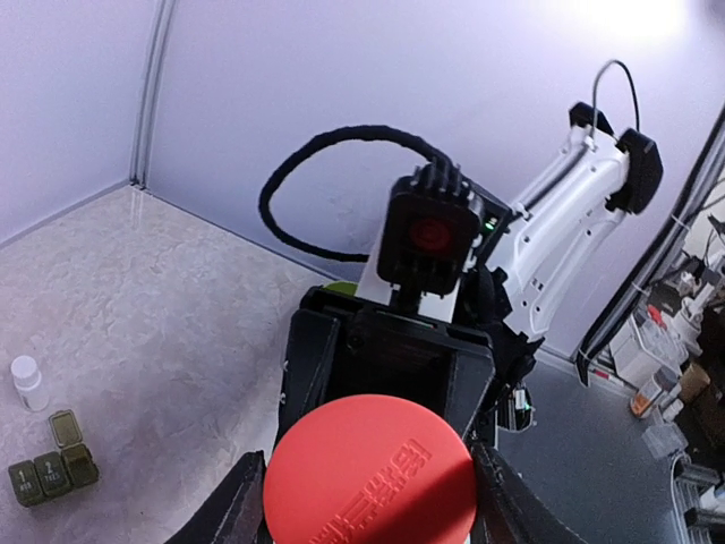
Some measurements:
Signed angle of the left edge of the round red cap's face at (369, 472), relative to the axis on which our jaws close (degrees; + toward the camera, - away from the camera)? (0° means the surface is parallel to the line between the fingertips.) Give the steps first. Normal (right, down, forward): [0.06, -0.47, -0.88]
Line between the fingertips: [1.00, -0.02, -0.01]
Result: 5
